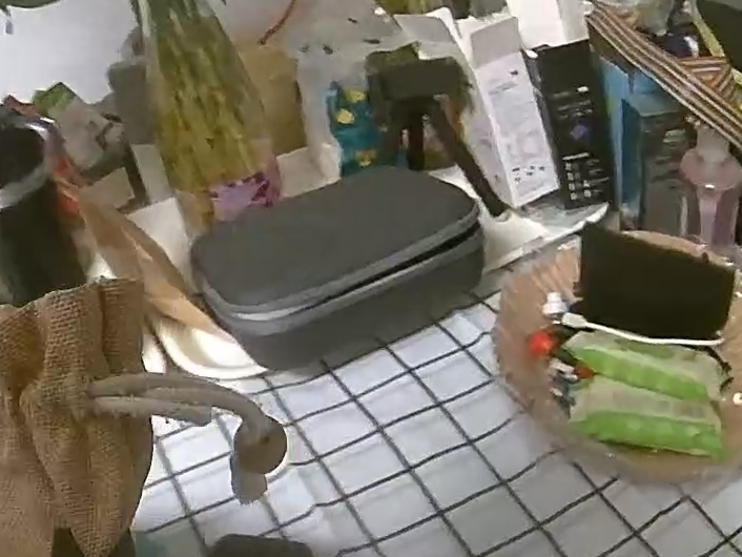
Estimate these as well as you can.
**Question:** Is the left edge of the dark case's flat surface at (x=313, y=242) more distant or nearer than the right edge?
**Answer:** more distant

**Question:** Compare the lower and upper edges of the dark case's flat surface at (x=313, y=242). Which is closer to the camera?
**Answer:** the lower edge

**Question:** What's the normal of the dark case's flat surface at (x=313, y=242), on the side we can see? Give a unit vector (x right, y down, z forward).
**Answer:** x=-0.20, y=-0.81, z=-0.56

